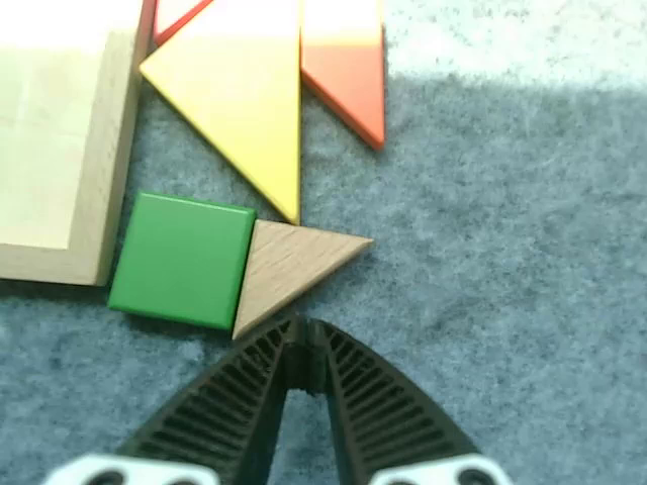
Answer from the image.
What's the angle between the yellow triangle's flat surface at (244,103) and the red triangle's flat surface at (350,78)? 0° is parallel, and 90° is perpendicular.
1°
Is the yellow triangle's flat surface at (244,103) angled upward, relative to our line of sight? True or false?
true
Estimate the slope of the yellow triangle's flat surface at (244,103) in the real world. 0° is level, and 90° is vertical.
1°
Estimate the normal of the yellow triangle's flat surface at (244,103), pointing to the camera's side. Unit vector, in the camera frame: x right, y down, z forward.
[0.00, -0.17, -0.98]
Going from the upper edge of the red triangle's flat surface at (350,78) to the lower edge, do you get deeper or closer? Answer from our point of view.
closer
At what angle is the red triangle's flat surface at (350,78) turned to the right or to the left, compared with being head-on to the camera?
right by 4°
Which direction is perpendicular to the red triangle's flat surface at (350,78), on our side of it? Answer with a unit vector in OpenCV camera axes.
[0.01, -0.17, -0.99]
